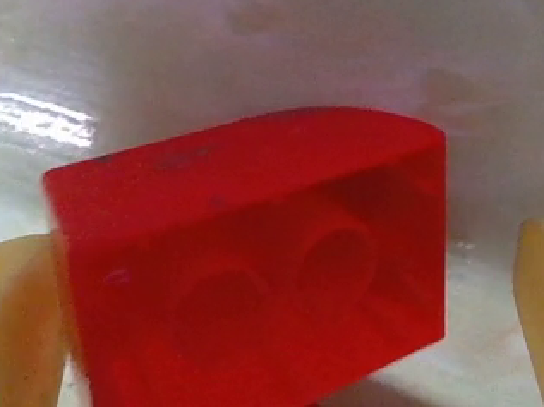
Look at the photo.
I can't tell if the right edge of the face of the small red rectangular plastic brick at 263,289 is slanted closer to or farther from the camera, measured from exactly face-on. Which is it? Farther.
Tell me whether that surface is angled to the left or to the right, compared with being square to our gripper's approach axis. Right.
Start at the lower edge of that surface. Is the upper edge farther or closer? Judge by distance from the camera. Closer.
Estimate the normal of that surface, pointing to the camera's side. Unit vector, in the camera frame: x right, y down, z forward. (0.35, 0.43, -0.84)
